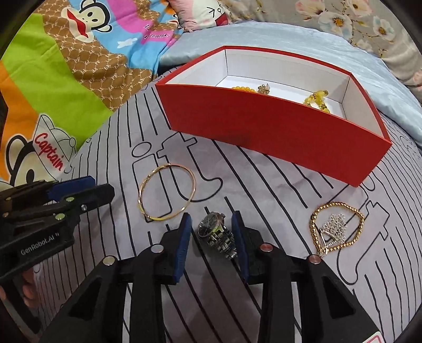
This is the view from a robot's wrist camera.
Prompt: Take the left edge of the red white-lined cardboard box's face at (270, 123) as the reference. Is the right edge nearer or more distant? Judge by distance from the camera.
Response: nearer

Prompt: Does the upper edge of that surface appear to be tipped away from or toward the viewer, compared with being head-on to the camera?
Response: toward the viewer

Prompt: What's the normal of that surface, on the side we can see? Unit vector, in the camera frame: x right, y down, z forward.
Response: x=-0.44, y=0.78, z=-0.44

